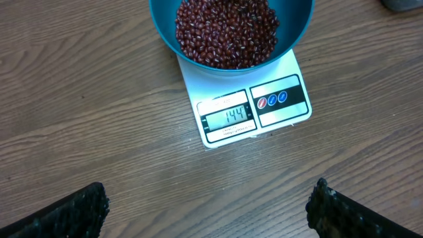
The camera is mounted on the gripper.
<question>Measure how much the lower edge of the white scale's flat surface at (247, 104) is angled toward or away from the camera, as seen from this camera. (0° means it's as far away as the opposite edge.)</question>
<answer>6 degrees toward the camera</answer>
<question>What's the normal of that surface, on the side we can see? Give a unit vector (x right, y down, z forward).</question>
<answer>x=0.00, y=-0.04, z=-1.00</answer>
